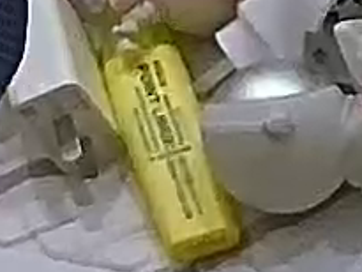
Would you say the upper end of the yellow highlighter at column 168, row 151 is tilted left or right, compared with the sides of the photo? Left.
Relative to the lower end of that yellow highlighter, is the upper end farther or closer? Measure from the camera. Farther.
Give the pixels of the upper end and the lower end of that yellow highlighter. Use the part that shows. column 135, row 42 and column 204, row 260
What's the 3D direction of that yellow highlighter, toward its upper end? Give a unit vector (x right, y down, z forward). [-0.22, -0.75, 0.62]
